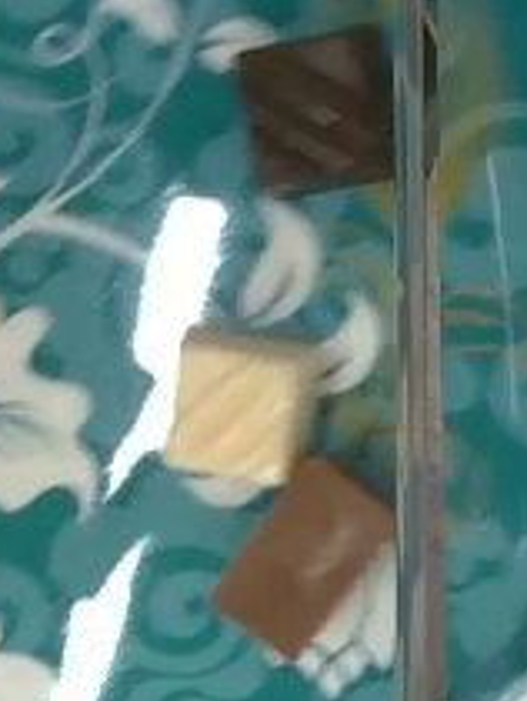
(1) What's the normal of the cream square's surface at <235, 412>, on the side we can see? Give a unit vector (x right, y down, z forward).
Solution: [-0.22, 0.09, -0.97]
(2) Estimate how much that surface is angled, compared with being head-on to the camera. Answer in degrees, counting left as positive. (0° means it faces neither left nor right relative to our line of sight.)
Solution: 14
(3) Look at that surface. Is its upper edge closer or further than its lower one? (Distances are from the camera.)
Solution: Closer
